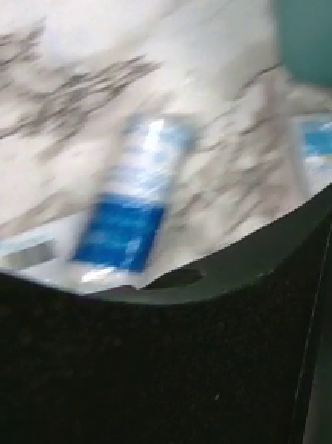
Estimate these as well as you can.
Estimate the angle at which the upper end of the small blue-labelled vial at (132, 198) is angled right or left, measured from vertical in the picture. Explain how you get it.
Ends: upper (162, 110); lower (100, 294)
Result: right by 18 degrees
